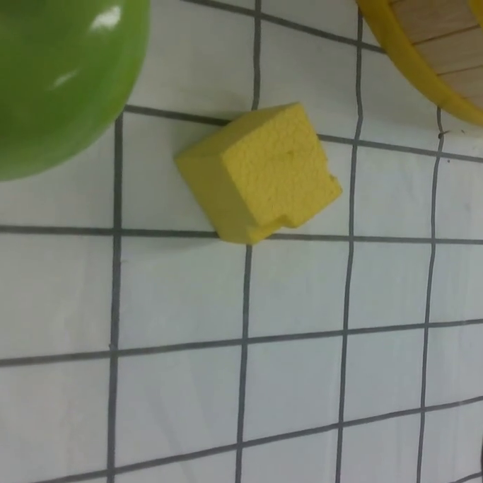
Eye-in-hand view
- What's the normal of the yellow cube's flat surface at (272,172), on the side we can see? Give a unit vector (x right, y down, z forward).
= [0.46, 0.06, -0.89]
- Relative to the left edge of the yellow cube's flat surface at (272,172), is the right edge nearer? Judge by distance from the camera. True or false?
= False
